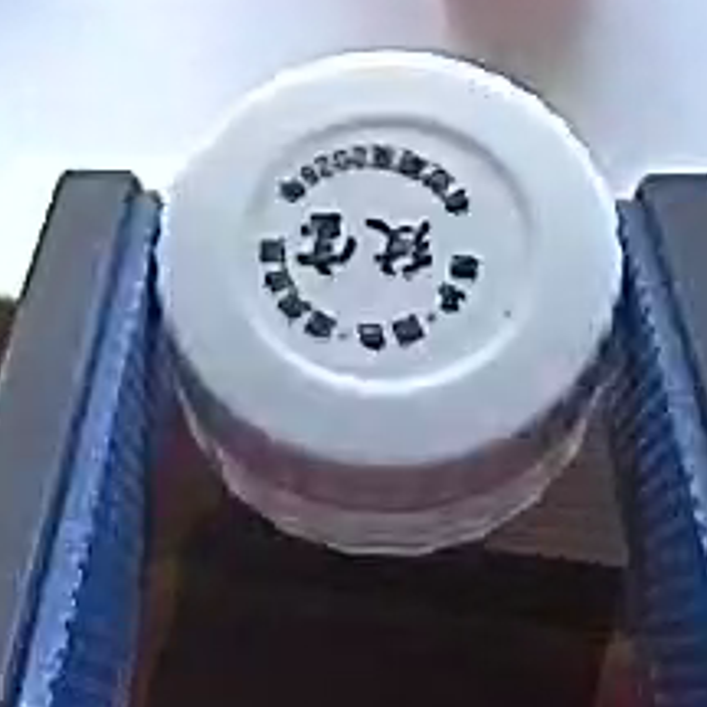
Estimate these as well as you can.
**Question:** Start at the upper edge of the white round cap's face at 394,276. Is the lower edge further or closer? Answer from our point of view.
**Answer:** Closer

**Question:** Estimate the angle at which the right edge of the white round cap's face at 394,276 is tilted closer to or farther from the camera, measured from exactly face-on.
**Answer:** 2 degrees closer to the camera

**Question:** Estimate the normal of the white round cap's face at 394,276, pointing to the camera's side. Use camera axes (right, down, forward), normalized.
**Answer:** x=-0.04, y=-0.34, z=-0.94

